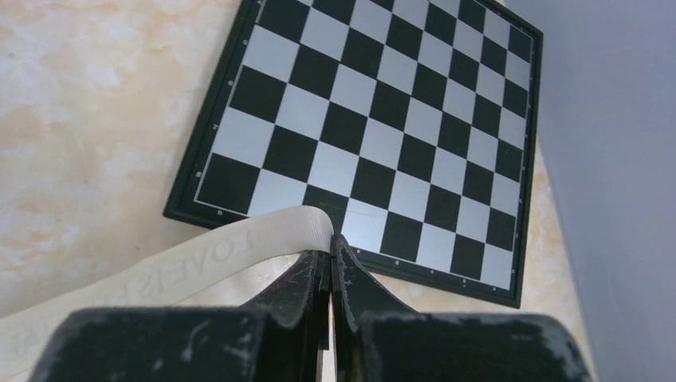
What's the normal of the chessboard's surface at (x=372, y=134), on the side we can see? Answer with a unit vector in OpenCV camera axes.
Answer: x=0.39, y=-0.15, z=-0.91
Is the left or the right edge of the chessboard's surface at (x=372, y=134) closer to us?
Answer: The left edge.
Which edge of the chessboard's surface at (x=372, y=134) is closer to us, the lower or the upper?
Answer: The lower edge.
